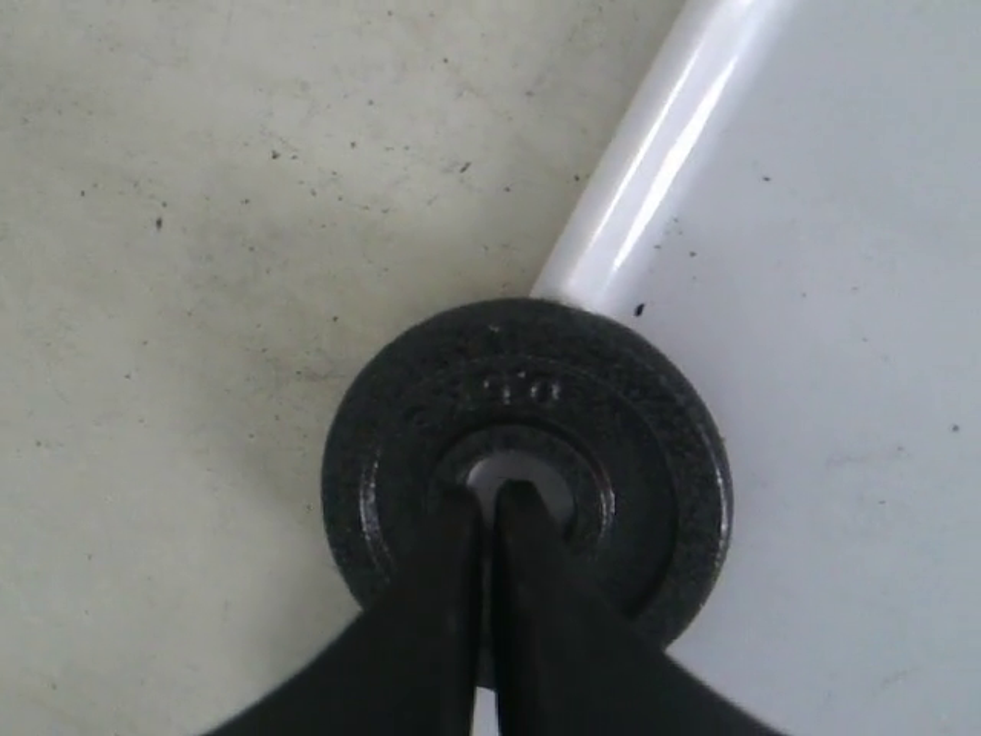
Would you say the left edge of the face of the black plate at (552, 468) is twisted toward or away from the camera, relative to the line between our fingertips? Away.
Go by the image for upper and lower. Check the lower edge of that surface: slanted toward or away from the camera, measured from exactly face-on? Away.
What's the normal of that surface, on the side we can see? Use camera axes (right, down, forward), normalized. [-0.21, 0.21, -0.96]
